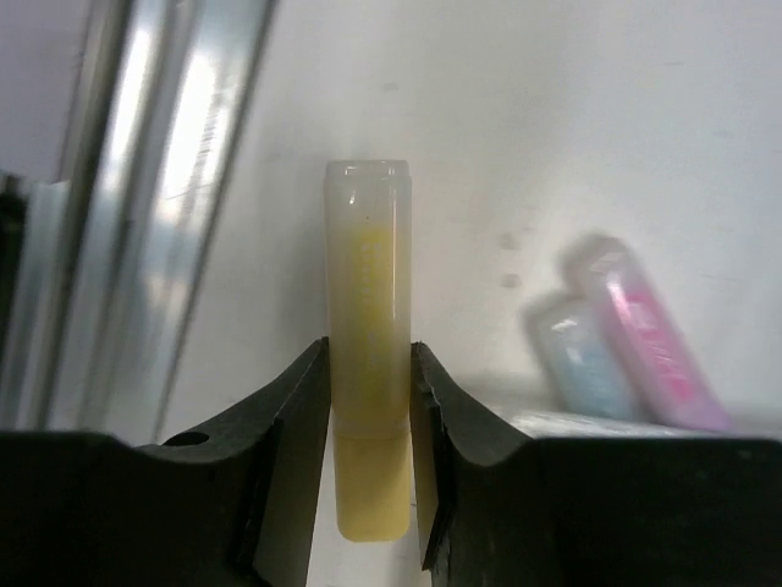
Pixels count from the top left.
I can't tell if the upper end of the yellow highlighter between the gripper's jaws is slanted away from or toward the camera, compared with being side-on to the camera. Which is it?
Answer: toward the camera
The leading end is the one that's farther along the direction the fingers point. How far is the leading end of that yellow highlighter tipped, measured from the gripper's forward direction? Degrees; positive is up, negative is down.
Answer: 48
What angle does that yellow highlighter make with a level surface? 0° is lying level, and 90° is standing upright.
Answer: 5°
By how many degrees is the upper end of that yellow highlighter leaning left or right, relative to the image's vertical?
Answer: 0°
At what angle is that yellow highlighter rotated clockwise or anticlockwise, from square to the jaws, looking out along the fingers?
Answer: 0°
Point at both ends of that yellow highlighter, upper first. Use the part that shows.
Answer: (370,160) and (369,541)
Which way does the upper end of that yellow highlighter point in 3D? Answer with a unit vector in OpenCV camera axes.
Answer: [0.01, -0.99, -0.14]
